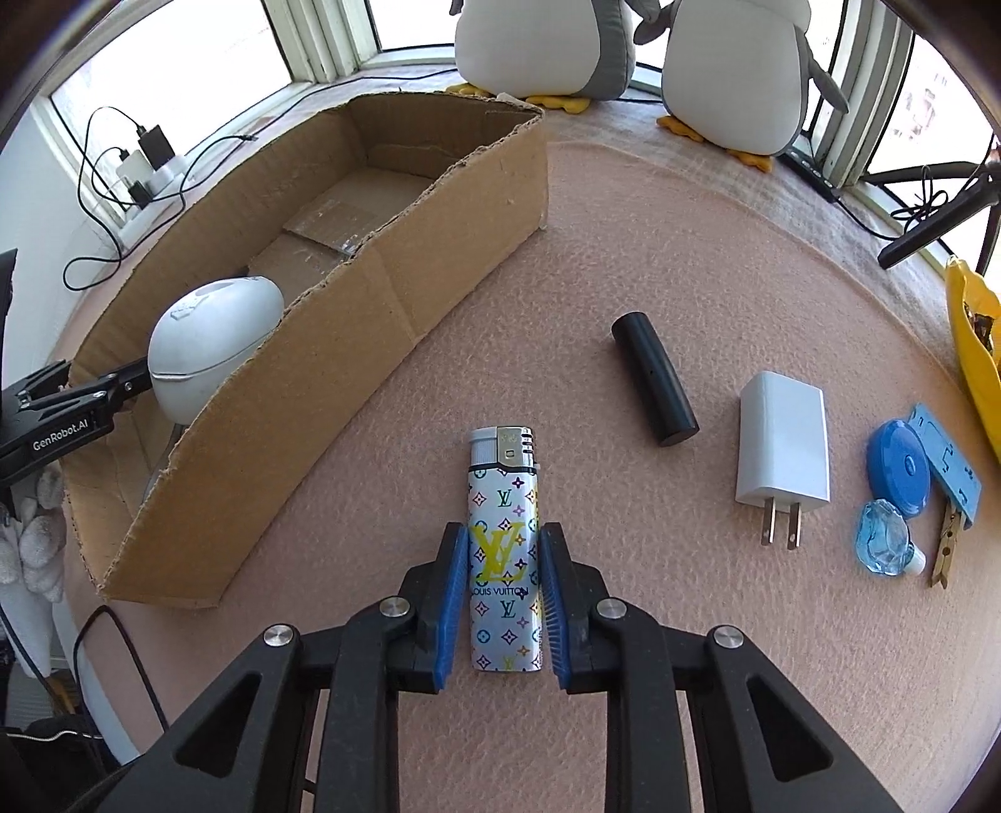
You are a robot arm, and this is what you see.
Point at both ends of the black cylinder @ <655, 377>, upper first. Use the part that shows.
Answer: <627, 314> and <680, 442>
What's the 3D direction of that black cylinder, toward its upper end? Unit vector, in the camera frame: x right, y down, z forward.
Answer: [-0.21, -0.89, 0.41]
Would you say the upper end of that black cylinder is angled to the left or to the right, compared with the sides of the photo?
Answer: left
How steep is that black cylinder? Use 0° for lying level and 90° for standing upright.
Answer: 1 deg
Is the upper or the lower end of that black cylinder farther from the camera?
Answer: upper
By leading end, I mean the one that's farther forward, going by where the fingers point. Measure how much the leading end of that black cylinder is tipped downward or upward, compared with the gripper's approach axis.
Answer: 54 deg up
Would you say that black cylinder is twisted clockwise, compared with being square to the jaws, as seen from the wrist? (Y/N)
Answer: N
